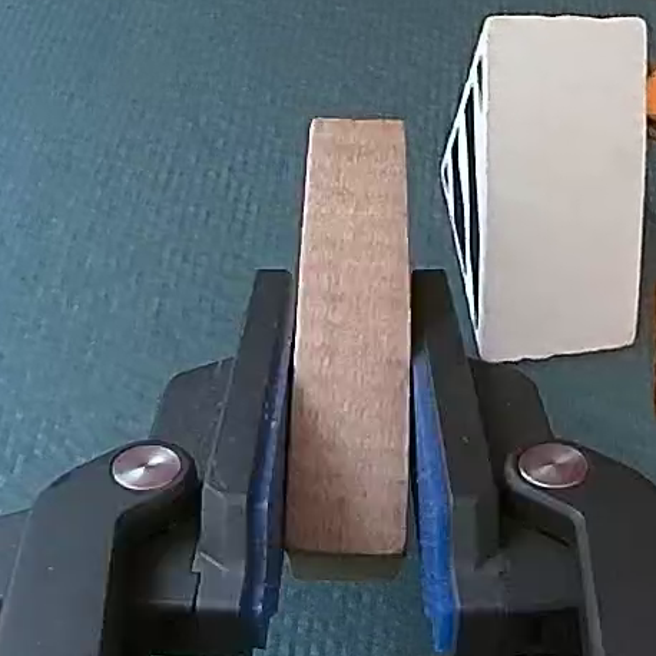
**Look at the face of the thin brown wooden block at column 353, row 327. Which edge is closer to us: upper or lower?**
lower

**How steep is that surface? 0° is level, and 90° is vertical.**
3°

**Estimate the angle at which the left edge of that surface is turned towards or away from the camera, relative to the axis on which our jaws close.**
towards by 3°

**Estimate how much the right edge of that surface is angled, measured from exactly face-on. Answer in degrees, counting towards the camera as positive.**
-4

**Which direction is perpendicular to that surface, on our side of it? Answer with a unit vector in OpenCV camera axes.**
(0.04, -0.41, -0.91)

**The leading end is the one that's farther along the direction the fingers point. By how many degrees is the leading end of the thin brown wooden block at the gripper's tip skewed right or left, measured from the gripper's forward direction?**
right by 3°

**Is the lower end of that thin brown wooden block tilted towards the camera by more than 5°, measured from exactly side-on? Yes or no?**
yes

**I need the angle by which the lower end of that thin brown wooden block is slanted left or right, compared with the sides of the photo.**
left by 3°

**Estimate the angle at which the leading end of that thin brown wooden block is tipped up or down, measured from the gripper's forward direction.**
up by 33°

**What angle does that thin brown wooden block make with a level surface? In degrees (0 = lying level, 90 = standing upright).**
0°

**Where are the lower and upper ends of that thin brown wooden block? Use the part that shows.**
column 342, row 565 and column 363, row 118

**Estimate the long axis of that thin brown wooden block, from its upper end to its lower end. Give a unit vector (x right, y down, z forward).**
(-0.06, 0.91, -0.42)

